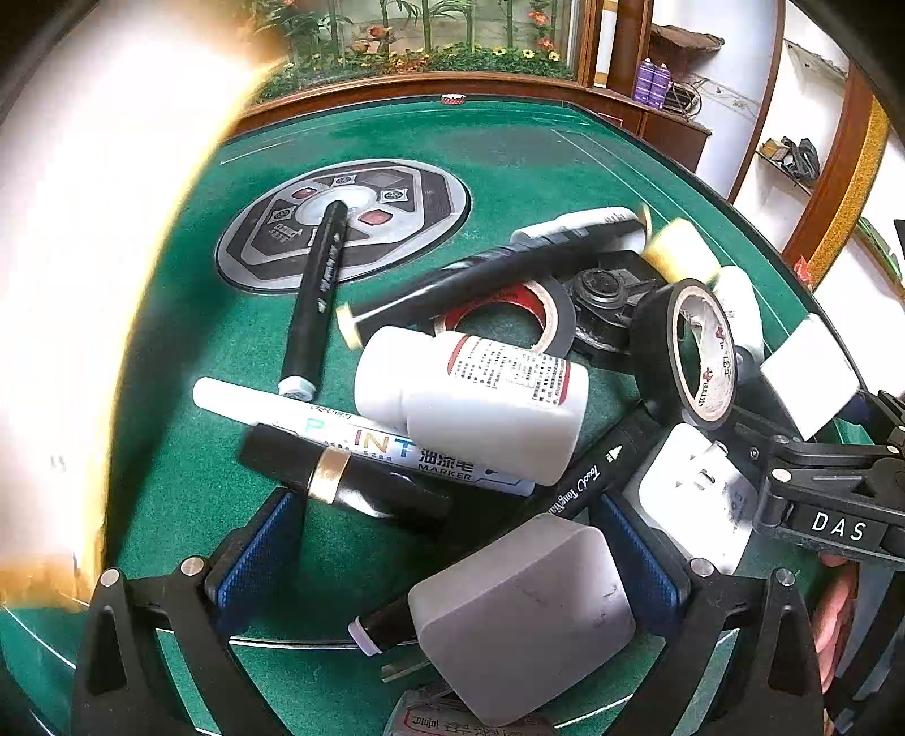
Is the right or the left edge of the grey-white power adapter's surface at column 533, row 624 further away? Right.
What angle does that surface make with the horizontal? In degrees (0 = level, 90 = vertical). 14 degrees.
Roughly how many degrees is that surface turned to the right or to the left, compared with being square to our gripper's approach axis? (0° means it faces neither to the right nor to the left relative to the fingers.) 8 degrees right.
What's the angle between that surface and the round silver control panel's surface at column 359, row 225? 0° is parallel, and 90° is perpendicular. 14 degrees.
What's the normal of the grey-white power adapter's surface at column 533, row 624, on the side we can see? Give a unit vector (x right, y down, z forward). (0.14, -0.39, -0.91)
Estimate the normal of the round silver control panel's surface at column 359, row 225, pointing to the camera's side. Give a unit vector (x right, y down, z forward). (0.01, -0.58, -0.82)
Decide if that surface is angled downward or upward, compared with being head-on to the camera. Up.
